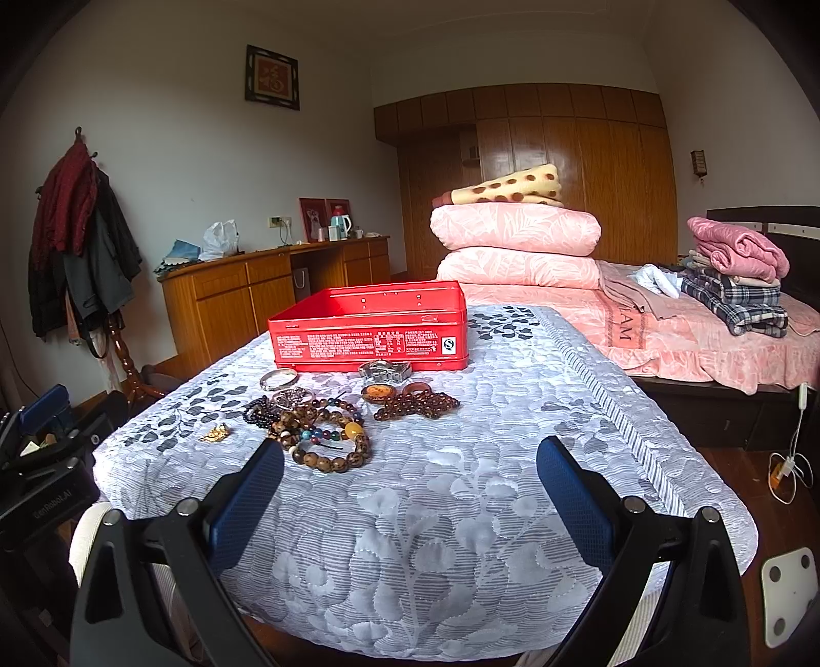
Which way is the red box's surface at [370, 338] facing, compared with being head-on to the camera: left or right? Left
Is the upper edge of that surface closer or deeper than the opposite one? Closer
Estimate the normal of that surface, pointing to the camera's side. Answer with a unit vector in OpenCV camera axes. x=-0.10, y=0.29, z=-0.95
